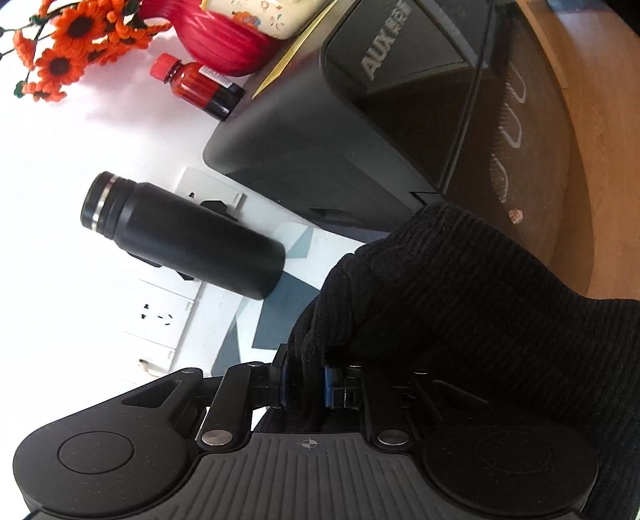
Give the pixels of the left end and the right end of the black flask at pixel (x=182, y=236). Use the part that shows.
(x=86, y=194) and (x=280, y=277)
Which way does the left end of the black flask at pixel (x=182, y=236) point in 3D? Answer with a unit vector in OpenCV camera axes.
(-0.76, -0.37, -0.53)
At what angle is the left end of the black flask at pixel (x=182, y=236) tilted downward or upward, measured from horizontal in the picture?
Upward by 23 degrees
